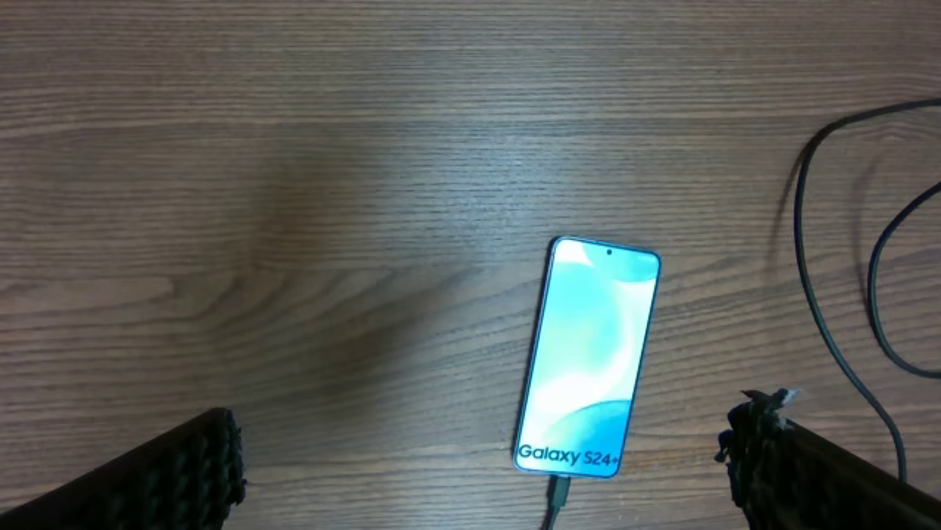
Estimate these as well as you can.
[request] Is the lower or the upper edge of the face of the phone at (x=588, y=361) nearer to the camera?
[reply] The upper edge.
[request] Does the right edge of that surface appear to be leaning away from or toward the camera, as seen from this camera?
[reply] Away from the camera.
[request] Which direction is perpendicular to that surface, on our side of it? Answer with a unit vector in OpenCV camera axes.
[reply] (0.12, 0.11, -0.99)
